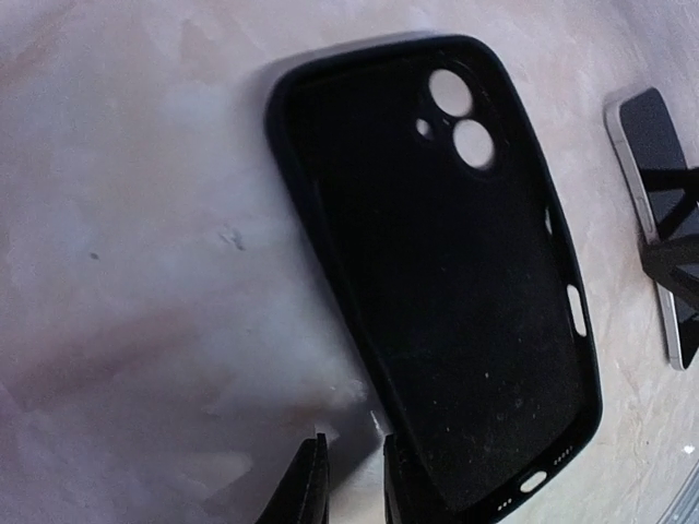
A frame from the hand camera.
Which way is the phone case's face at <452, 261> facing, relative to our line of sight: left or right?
Right.
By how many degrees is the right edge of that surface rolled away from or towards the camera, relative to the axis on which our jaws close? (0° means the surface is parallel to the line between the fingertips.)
18 degrees away.
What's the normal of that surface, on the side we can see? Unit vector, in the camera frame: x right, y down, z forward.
[0.31, -0.01, -0.95]
